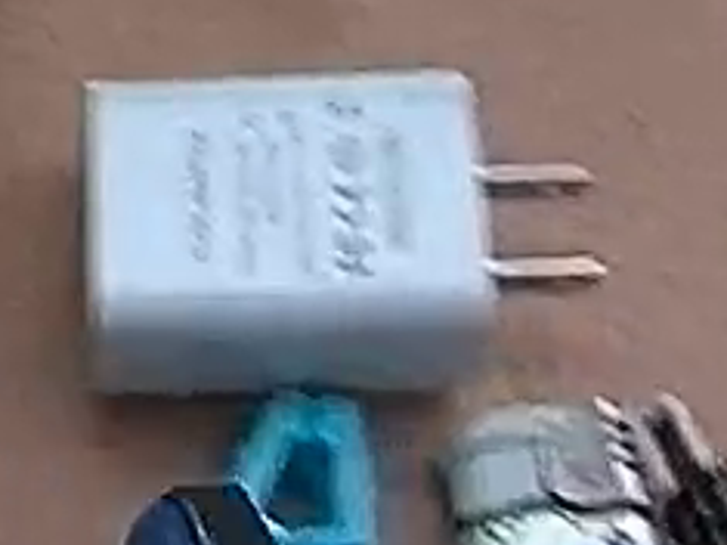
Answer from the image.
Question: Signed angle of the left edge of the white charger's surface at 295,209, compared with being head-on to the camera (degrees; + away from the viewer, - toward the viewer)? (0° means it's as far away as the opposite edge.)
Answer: -5

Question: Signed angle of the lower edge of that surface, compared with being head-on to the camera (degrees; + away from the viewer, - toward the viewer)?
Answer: -29

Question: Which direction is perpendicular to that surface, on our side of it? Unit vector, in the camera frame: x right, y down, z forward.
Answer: x=0.12, y=-0.45, z=-0.88

